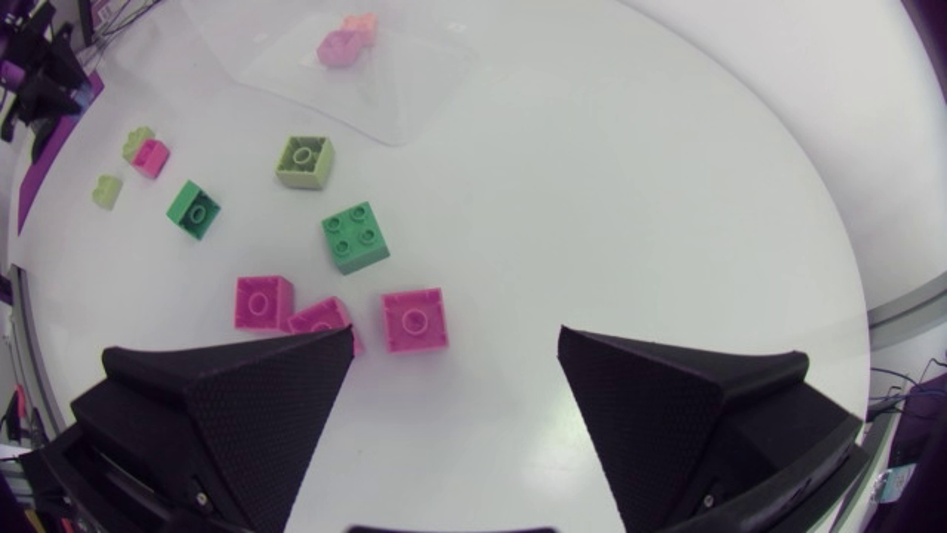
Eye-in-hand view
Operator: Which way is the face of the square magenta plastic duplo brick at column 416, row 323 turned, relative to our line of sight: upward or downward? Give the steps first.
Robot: Normal (right, down, forward): x=0.04, y=-0.33, z=-0.94
Result: Upward
